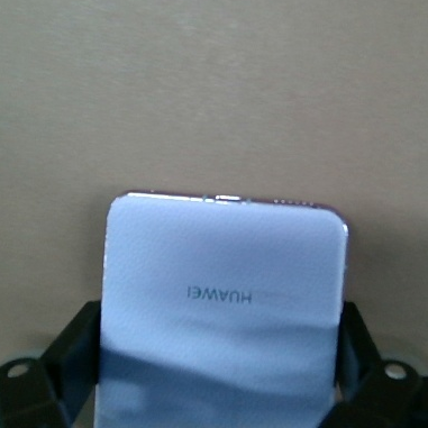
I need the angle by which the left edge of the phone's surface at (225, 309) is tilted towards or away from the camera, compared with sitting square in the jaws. 2° away
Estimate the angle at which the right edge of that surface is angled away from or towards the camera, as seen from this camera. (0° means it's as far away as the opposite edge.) 5° towards
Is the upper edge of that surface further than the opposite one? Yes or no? no
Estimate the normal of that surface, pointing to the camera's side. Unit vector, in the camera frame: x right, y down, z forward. x=-0.11, y=0.11, z=-0.99
